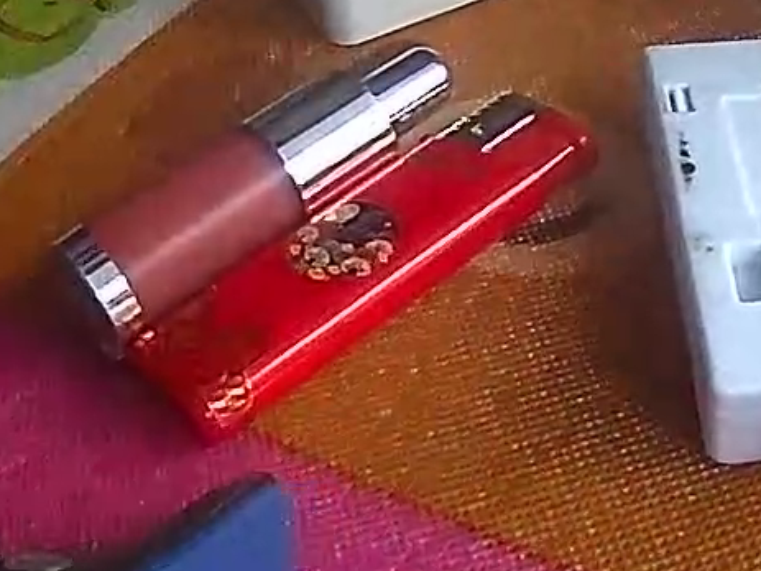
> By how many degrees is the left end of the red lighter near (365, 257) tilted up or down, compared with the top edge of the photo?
35° down
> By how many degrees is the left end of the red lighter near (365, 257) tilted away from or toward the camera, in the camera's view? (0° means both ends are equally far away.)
23° toward
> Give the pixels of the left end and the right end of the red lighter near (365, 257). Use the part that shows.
(159, 403) and (575, 114)
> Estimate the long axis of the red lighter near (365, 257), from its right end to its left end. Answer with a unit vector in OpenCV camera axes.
[-0.76, 0.54, -0.38]
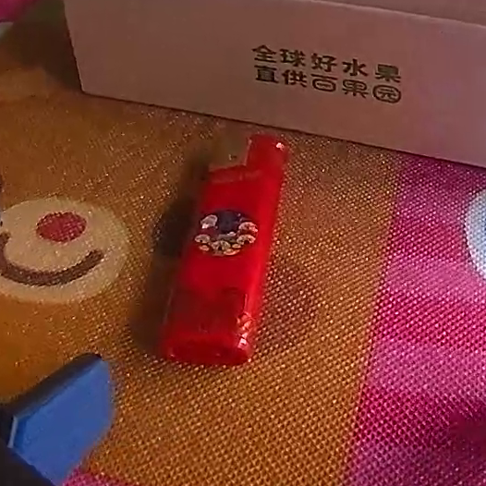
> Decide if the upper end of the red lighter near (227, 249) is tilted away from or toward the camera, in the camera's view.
away
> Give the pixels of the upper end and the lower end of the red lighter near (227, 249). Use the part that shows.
(254, 130) and (201, 367)
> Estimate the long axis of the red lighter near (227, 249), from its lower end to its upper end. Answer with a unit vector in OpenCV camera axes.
[0.15, -0.71, 0.69]
